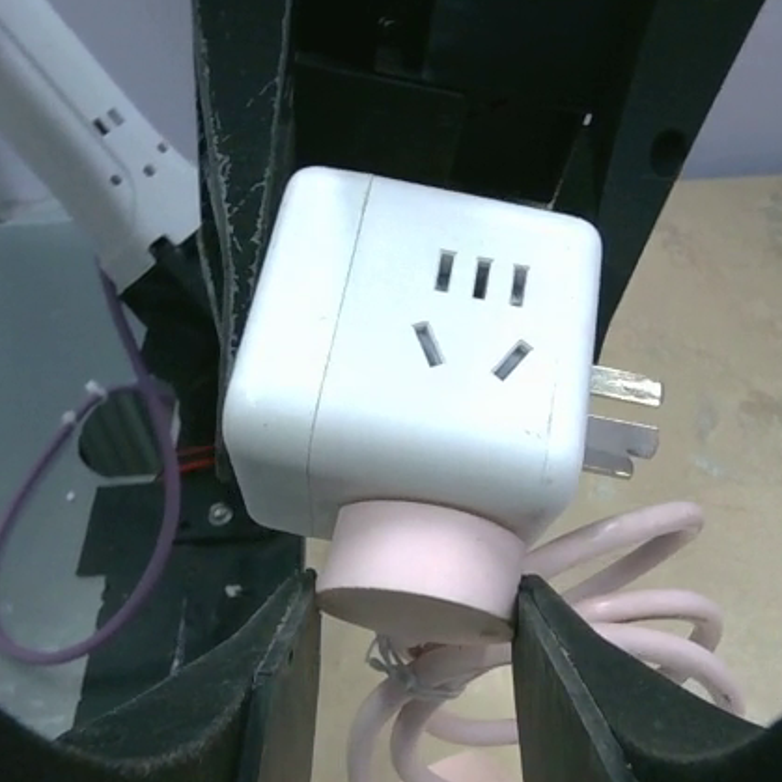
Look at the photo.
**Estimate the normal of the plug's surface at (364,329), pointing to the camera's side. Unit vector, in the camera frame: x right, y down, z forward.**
[0.06, -0.41, -0.91]

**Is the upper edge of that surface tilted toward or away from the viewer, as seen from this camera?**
Away from the viewer

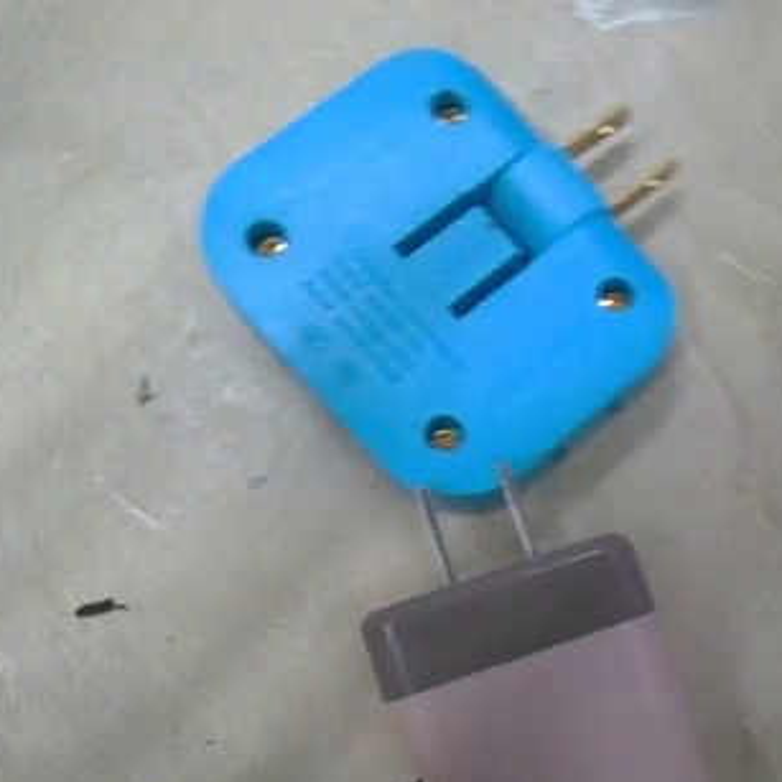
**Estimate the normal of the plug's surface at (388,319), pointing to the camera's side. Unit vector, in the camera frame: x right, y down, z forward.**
[-0.12, -0.29, -0.95]

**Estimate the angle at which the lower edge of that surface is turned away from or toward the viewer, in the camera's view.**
20 degrees toward the viewer

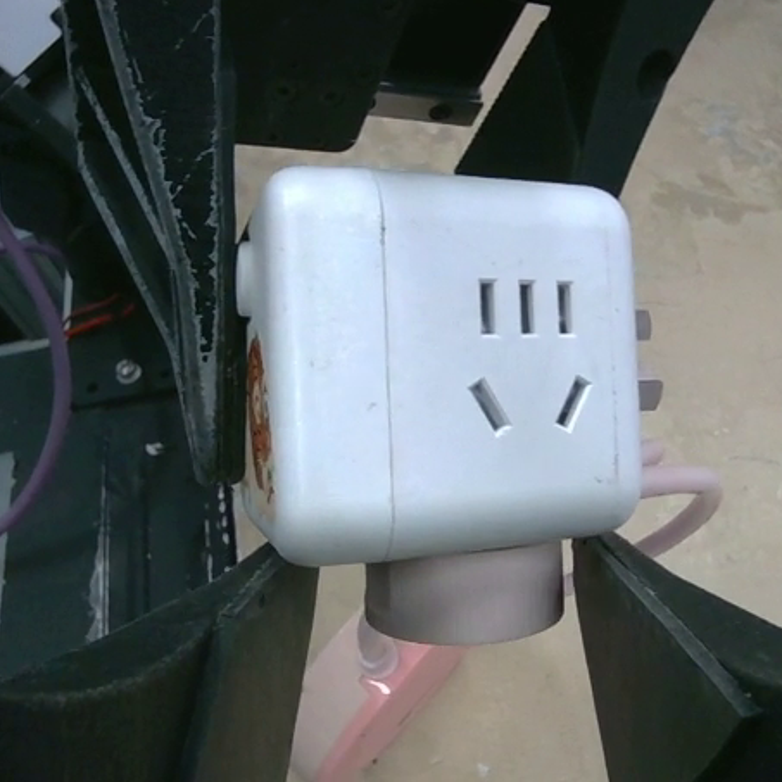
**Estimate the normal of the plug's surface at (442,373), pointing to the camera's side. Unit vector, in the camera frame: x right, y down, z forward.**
[0.28, -0.07, -0.96]

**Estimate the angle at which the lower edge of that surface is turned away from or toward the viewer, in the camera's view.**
6 degrees toward the viewer

